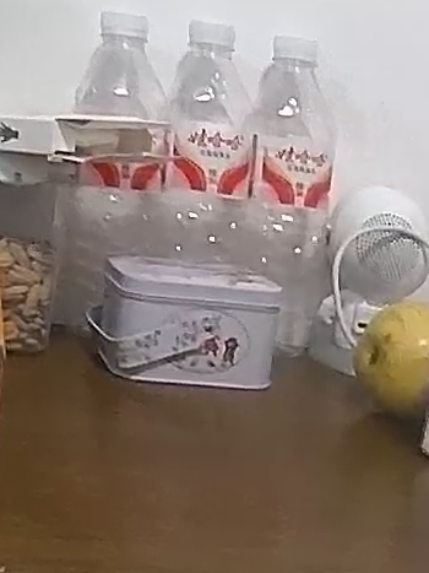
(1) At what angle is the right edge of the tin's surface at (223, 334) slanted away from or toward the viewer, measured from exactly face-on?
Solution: Away from the viewer by 20 deg.
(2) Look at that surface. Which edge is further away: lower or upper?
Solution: The lower edge.
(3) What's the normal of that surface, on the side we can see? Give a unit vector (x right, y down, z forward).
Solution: (0.33, 0.15, -0.93)
